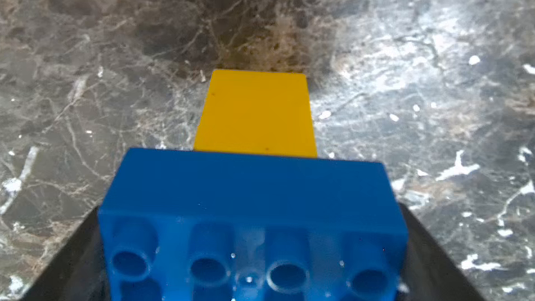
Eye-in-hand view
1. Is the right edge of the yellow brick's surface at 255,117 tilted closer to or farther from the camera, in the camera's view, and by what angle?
farther by 3°
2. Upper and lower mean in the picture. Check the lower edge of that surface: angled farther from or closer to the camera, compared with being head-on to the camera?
closer
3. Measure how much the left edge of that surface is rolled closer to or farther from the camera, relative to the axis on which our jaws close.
closer by 2°
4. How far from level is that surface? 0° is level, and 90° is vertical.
87°
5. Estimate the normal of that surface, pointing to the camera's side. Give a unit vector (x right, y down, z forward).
x=0.05, y=-0.73, z=-0.68
